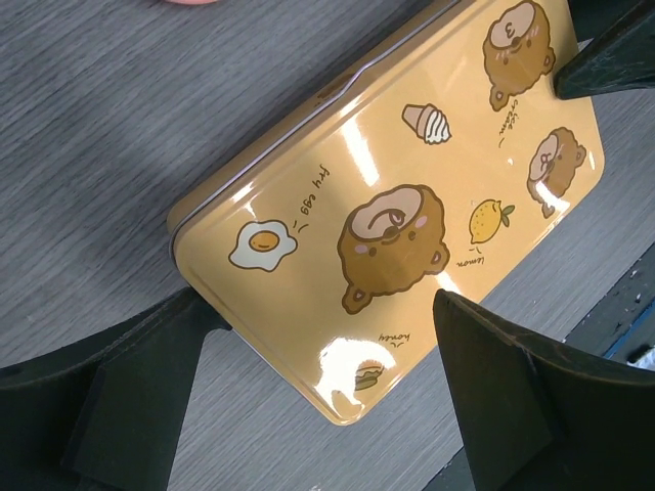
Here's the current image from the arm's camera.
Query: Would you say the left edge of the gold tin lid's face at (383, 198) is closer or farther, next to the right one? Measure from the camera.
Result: Closer
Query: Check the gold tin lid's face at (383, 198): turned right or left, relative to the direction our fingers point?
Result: Right
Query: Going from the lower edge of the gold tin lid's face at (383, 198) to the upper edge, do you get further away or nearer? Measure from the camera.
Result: Nearer
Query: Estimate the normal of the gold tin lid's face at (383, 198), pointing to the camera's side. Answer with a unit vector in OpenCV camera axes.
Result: [0.40, 0.26, -0.88]
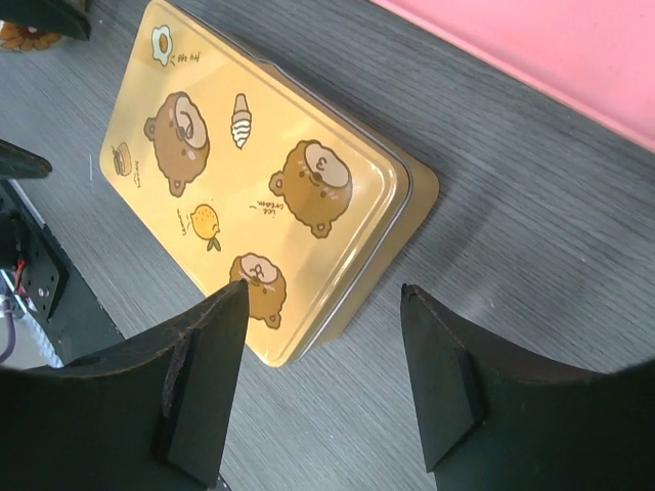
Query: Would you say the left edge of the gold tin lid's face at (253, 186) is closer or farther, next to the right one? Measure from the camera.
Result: Farther
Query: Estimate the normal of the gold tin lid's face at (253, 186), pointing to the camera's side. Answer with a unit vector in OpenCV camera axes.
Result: [-0.53, 0.08, -0.84]
